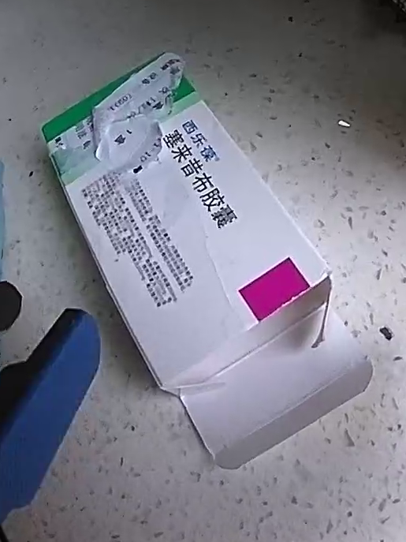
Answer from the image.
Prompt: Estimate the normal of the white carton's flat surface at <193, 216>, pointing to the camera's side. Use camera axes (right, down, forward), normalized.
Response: [-0.29, -0.26, -0.92]

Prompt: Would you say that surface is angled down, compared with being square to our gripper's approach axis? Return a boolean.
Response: false

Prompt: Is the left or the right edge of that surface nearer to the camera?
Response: the right edge

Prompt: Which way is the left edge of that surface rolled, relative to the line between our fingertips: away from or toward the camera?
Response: away from the camera

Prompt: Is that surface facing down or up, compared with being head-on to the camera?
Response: up

